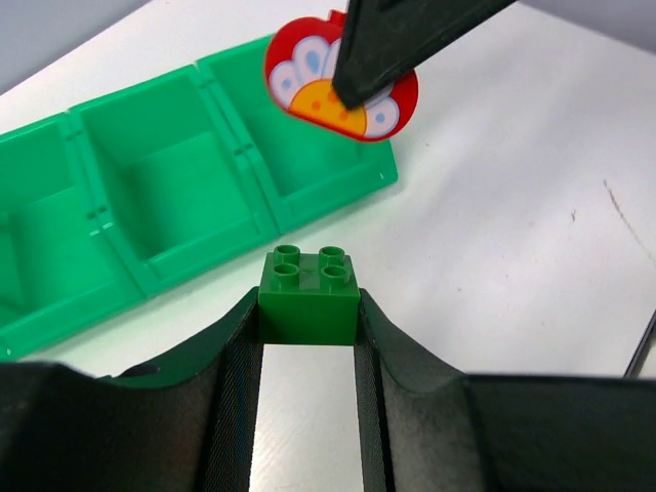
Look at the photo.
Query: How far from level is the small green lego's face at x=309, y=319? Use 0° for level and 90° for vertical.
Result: 46 deg
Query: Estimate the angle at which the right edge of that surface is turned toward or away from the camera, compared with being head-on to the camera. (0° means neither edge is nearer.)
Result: away by 1 deg
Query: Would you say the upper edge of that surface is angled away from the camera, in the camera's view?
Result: no
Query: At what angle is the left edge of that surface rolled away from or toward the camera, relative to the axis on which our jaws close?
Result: toward by 3 deg
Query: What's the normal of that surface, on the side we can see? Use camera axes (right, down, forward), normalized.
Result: x=0.05, y=0.31, z=-0.95
